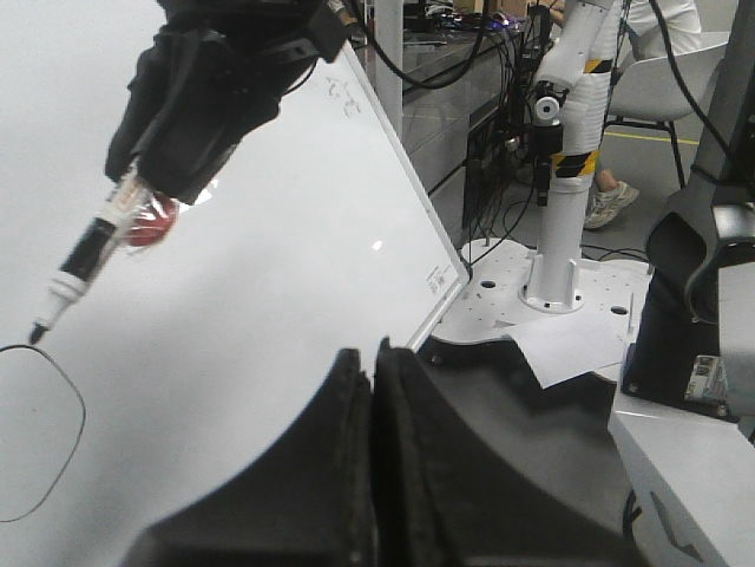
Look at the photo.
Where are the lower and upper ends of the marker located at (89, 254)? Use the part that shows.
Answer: (31, 344) and (144, 172)
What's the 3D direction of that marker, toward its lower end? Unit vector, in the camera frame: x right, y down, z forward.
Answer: x=-0.39, y=0.87, z=-0.30
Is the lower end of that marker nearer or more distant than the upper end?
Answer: Nearer
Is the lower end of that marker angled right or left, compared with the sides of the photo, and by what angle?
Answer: Left by 33 degrees
